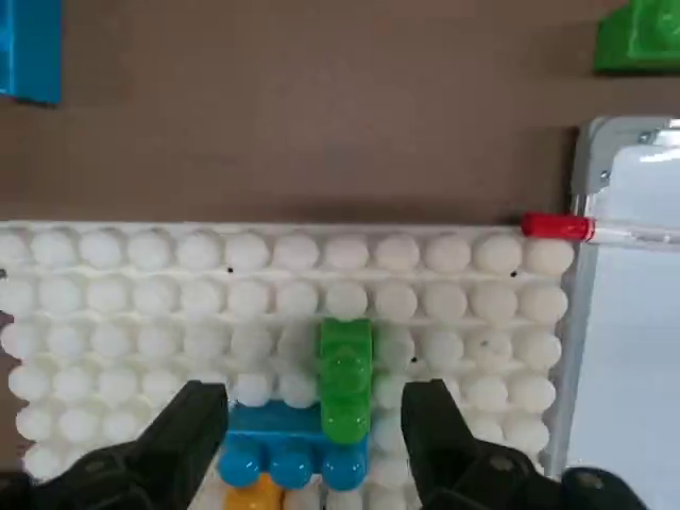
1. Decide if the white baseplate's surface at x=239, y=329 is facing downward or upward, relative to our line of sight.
down
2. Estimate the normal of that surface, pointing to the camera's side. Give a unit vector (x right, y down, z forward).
x=-0.05, y=0.21, z=-0.98
